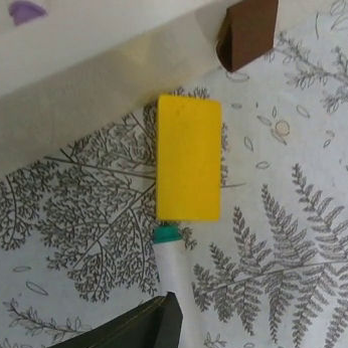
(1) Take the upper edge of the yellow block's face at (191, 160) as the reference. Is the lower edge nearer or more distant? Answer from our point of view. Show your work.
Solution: Normal (right, down, forward): (0.11, -0.13, -0.99)
Result: nearer
